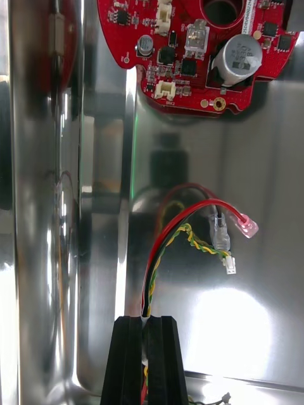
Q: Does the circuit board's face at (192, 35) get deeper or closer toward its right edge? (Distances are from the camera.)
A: deeper
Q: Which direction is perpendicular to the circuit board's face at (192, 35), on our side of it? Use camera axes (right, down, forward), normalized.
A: (0.11, 0.19, -0.98)
